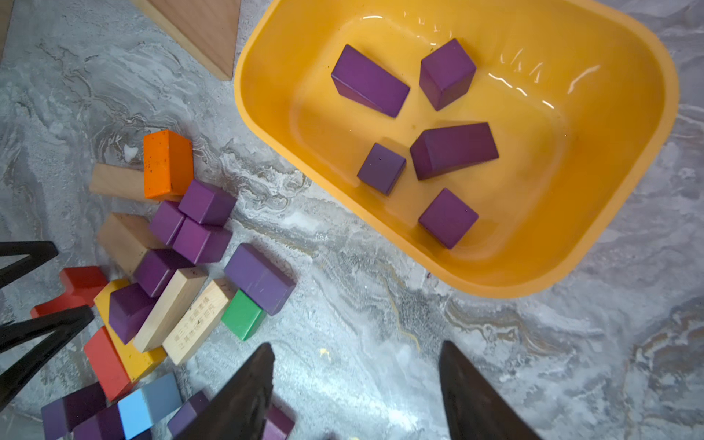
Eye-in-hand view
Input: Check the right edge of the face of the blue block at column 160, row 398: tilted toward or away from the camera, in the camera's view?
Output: Away from the camera
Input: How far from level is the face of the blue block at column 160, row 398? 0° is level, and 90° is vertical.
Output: 90°
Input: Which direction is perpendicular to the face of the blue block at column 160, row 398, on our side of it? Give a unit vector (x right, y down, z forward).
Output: (0.85, -0.51, -0.13)
